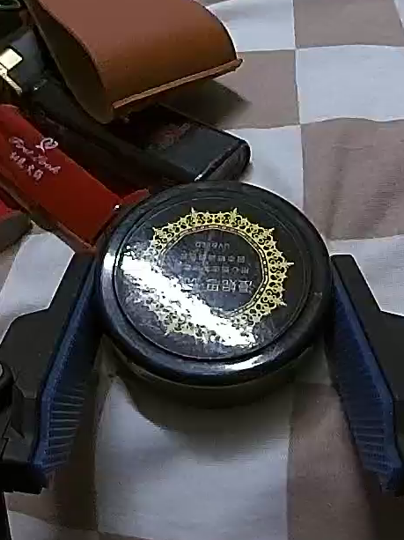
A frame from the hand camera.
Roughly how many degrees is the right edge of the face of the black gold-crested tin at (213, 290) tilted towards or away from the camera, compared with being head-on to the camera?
1 degree towards
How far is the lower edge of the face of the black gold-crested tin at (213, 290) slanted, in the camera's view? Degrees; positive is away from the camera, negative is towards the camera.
-24
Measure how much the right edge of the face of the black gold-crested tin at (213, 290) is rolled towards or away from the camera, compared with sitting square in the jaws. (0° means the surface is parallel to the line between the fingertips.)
1 degree towards
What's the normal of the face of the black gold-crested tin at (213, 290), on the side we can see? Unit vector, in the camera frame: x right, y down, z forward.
[-0.03, -0.44, -0.90]
